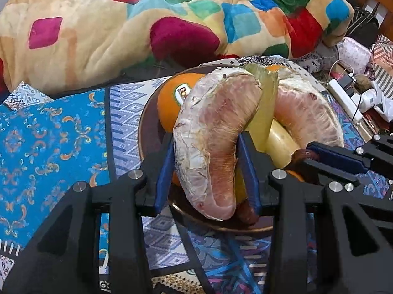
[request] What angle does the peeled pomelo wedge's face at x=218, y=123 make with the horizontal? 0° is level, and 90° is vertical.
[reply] 39 deg
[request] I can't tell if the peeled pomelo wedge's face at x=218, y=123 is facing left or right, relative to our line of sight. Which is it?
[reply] Right
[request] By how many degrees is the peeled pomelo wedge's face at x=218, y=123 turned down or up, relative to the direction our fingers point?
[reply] Up by 24 deg
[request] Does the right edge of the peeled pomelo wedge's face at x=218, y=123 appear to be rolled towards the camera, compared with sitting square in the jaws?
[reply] Nope
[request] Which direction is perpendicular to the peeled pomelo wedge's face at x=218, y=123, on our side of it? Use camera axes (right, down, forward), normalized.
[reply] x=0.43, y=0.14, z=-0.89
